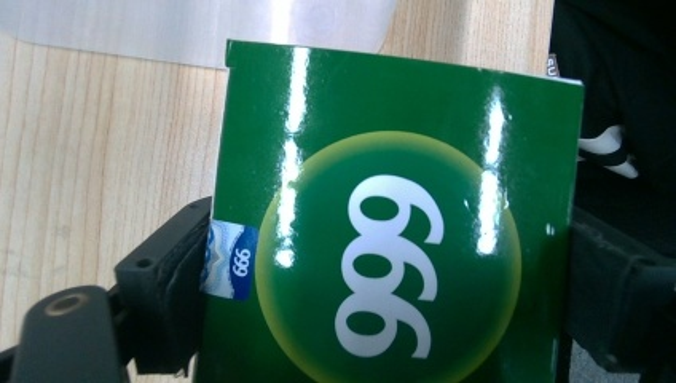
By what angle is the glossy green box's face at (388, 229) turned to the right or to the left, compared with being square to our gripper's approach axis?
1° left

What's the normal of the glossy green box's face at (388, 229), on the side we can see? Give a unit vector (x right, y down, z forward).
x=-0.02, y=0.02, z=-1.00

